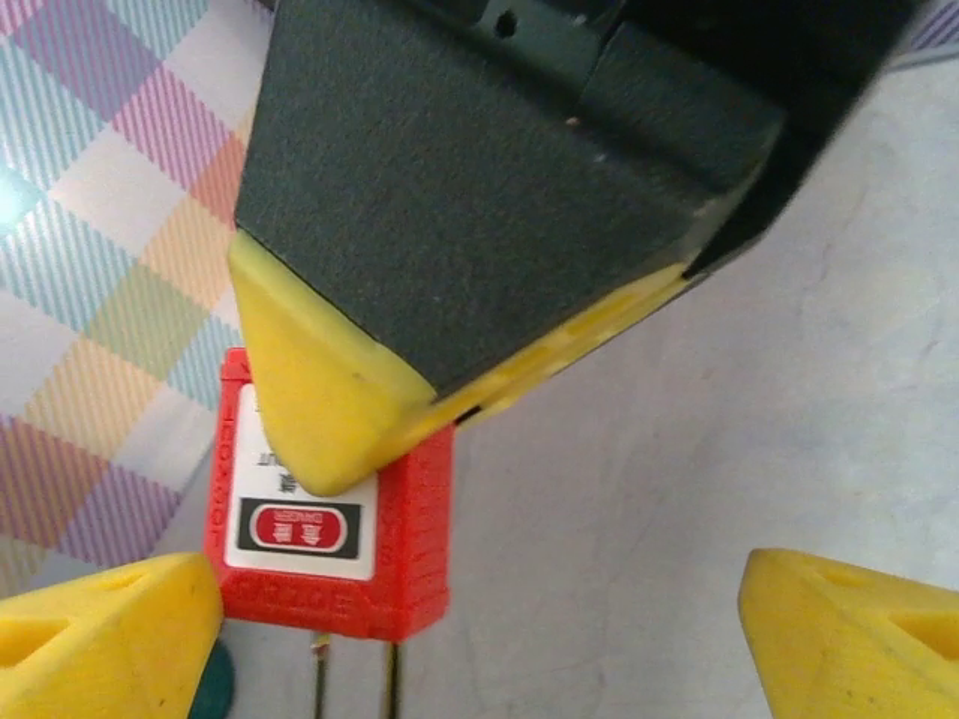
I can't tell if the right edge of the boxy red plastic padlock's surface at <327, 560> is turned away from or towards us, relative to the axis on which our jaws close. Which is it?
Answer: towards us
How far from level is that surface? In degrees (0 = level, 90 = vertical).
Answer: 35°
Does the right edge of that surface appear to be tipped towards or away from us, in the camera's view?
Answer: towards us
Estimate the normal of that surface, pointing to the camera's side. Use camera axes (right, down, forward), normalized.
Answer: (-0.24, -0.08, -0.97)
